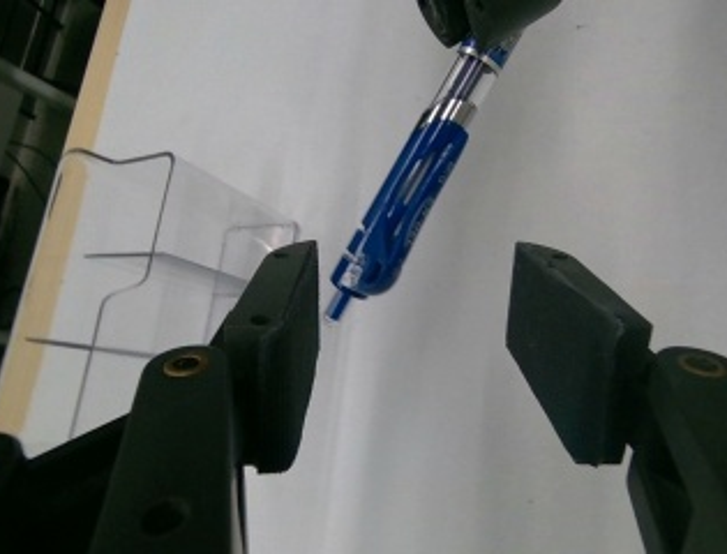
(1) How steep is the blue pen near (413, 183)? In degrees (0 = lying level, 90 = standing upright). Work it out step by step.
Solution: Ends: upper (499, 24); lower (336, 324)
Axis, lower to upper (right, down, forward): [0.47, -0.86, -0.19]
Up: [-0.51, -0.24, -0.82]
Result: 7 degrees.
